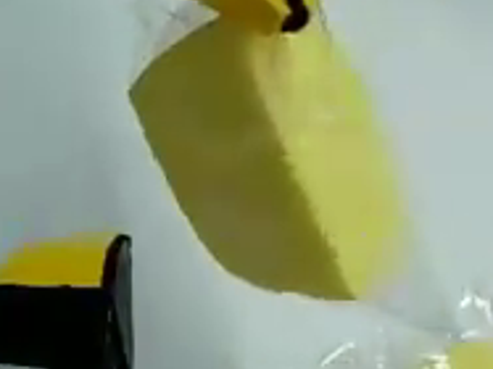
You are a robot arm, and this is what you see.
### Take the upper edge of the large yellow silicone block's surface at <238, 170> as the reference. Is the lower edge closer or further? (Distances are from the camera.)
Further

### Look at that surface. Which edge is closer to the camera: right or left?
Right

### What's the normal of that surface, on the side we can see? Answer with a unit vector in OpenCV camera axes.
(-0.72, 0.41, -0.55)

